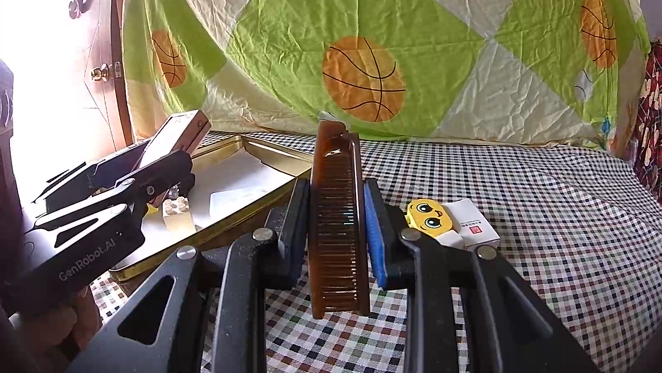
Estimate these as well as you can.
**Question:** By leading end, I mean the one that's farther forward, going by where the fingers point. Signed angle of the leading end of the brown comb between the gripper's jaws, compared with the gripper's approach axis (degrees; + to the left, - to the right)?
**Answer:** 0

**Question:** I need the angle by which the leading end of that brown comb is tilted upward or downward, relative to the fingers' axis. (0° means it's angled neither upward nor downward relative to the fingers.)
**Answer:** 36 degrees up

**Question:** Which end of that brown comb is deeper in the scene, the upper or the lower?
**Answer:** Upper

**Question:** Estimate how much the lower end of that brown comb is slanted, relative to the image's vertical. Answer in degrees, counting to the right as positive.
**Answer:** 0

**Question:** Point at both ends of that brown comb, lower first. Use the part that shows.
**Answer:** column 339, row 318 and column 337, row 120

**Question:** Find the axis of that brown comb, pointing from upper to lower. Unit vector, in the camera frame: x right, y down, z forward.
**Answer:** x=-0.01, y=0.91, z=-0.41

